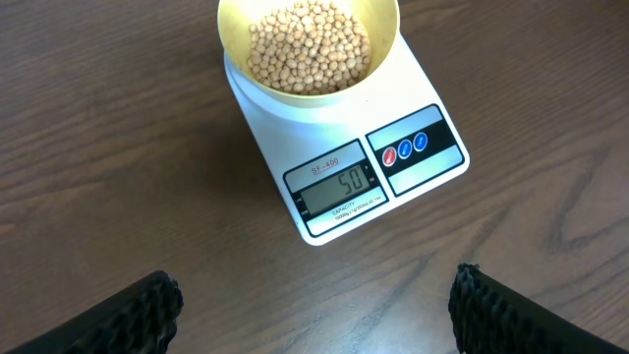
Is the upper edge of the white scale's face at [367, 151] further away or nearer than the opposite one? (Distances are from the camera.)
further away
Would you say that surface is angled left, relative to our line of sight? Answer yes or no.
no
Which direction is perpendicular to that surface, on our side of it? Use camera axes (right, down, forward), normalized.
[0.08, -0.13, -0.99]
